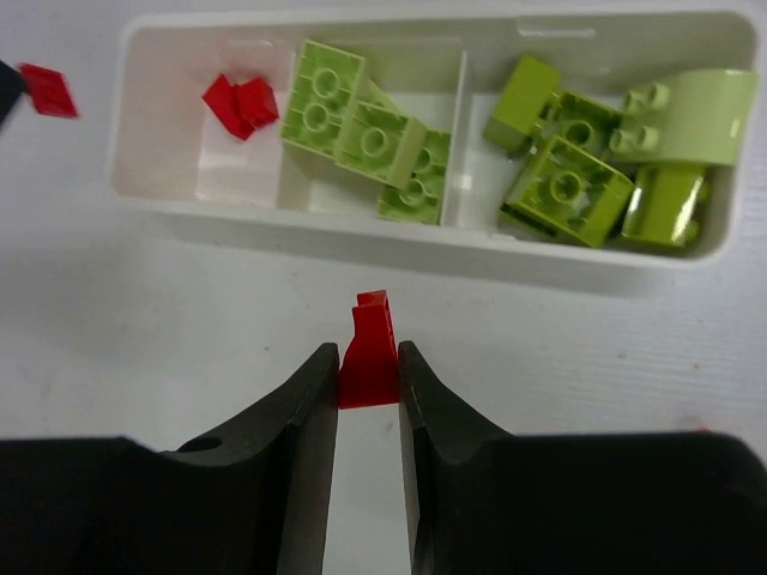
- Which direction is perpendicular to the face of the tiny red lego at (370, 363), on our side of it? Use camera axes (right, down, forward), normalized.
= x=-0.11, y=0.08, z=-0.99
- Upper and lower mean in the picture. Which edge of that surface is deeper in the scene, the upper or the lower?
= The lower edge
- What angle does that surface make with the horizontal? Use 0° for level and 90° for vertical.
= 11°
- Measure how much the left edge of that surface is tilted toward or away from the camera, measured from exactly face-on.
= 8° away from the camera
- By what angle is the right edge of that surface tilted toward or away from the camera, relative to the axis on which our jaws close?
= 6° toward the camera
